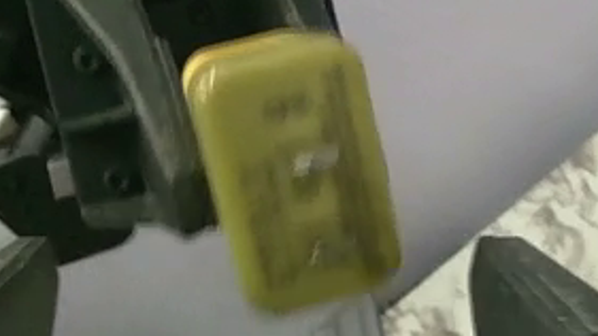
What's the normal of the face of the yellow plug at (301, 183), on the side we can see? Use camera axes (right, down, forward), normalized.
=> x=0.18, y=0.10, z=-0.98
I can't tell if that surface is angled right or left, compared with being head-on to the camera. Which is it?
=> Right.
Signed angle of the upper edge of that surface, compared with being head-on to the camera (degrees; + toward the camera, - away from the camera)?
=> 7
